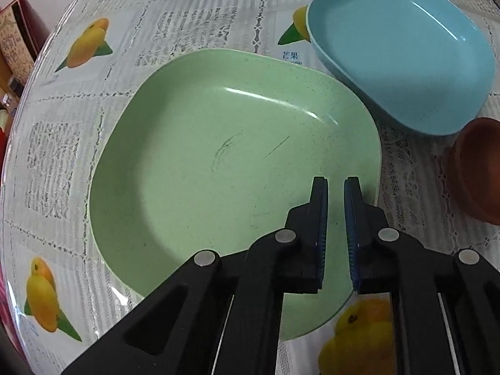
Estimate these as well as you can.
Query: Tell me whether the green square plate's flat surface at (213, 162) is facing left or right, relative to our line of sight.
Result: Left
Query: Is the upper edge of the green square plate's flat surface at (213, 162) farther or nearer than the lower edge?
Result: Farther
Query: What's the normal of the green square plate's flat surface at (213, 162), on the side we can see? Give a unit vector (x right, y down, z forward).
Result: [-0.13, -0.16, -0.98]
